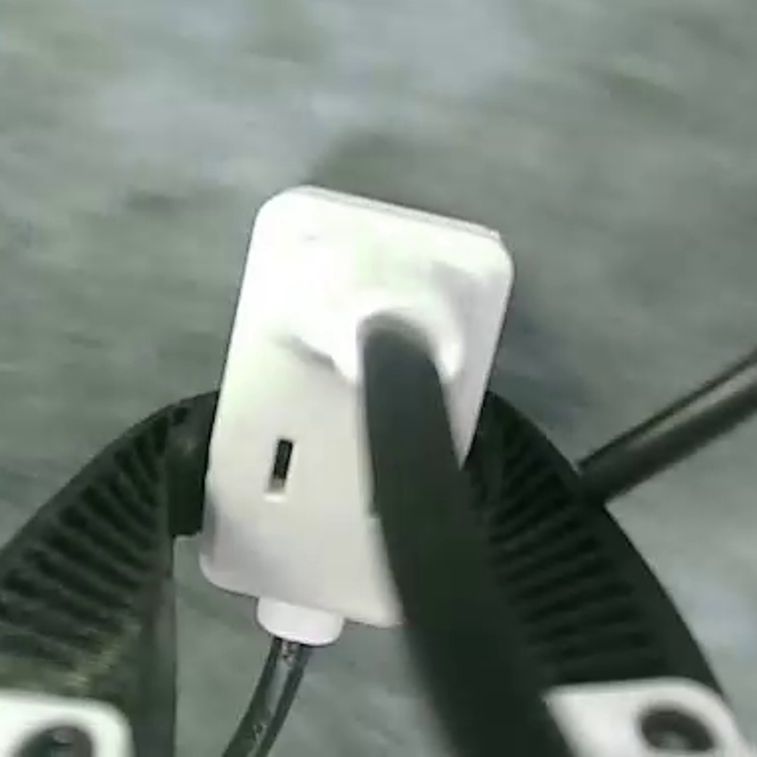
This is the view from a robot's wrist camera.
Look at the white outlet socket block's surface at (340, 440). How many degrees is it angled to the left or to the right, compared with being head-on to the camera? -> To the left by 4°.
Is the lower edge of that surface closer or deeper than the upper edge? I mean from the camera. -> Deeper.
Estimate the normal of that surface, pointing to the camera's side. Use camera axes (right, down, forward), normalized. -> (-0.03, 0.27, -0.96)
